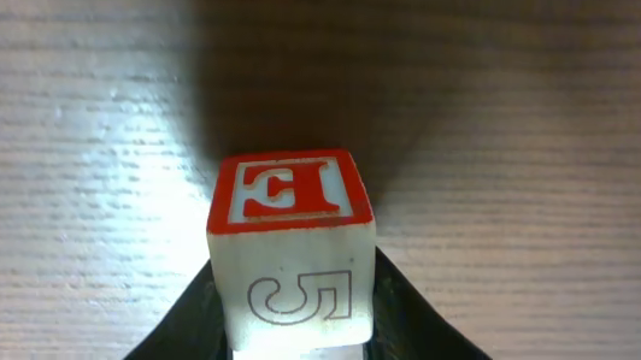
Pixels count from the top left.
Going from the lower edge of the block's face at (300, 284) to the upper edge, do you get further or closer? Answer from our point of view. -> closer
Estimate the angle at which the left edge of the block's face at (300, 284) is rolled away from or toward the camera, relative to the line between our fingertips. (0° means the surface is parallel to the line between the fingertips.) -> toward by 3°
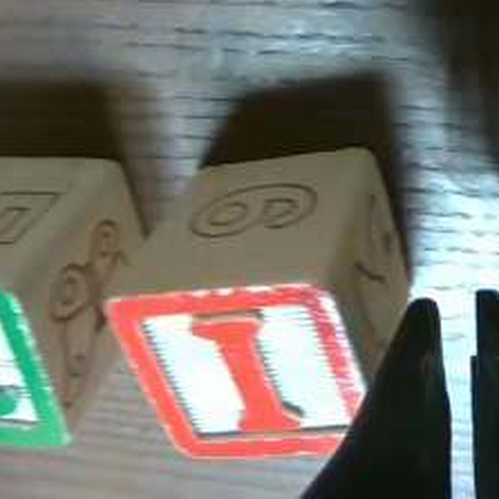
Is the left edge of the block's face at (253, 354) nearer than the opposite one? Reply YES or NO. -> NO
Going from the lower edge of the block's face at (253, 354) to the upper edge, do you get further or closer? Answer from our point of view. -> closer
